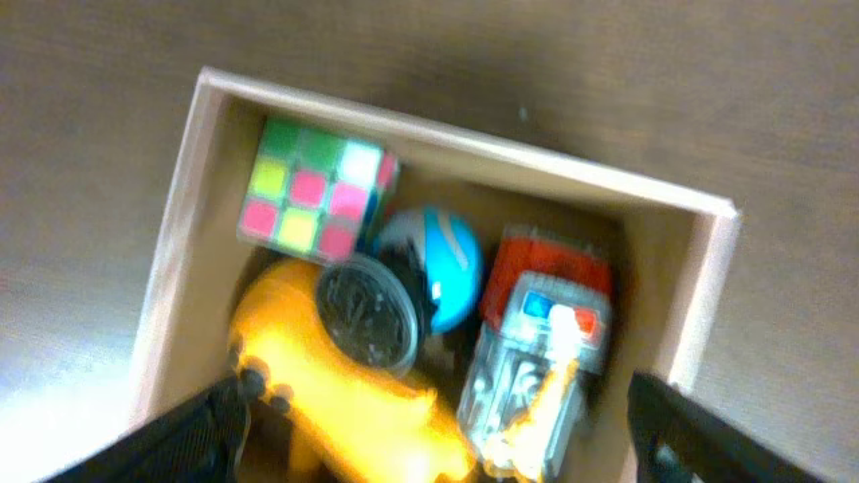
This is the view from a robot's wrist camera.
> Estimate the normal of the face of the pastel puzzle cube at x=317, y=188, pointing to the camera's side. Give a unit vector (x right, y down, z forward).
(-0.07, 0.06, -1.00)
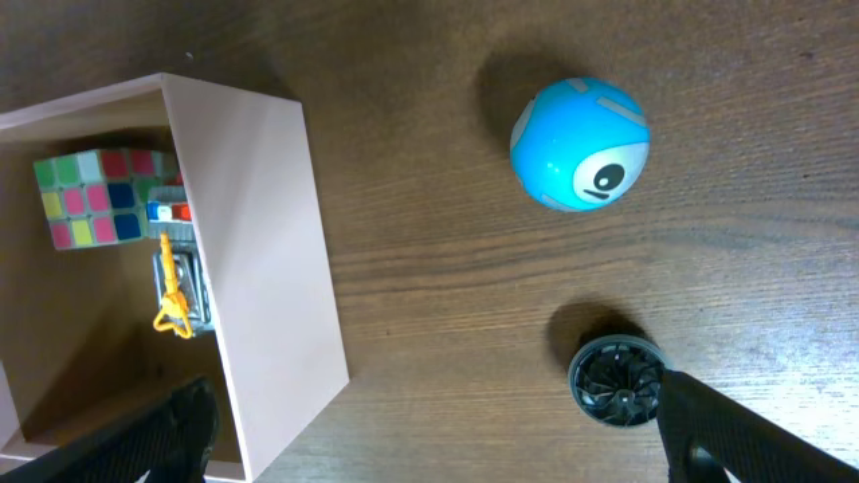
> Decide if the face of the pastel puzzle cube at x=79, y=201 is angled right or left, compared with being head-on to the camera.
Left.
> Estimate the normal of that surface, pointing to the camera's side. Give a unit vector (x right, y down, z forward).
(-0.27, 0.20, -0.94)
